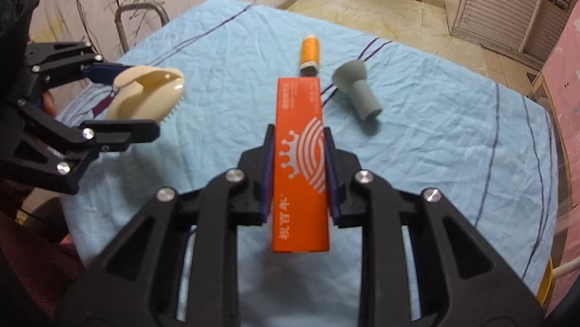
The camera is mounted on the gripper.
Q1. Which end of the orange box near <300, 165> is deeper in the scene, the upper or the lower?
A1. Upper

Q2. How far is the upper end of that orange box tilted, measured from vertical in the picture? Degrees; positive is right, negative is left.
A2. -2

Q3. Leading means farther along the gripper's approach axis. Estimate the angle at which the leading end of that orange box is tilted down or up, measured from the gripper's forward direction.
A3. 38° up

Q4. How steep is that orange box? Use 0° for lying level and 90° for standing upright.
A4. 9°

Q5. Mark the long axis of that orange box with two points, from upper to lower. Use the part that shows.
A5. <297, 77> and <302, 252>

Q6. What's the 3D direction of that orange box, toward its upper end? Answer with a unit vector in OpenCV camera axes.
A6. x=-0.01, y=-0.96, z=0.28

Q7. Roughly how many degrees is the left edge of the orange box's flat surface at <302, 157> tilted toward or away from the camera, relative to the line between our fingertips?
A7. 2° away

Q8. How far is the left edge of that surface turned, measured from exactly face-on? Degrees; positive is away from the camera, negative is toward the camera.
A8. 0

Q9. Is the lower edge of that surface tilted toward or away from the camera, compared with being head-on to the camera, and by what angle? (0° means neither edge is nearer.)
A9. 18° toward

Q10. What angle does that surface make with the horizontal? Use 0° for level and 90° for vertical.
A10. 9°

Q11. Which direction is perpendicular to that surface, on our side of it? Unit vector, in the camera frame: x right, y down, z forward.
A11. x=-0.06, y=-0.28, z=-0.96

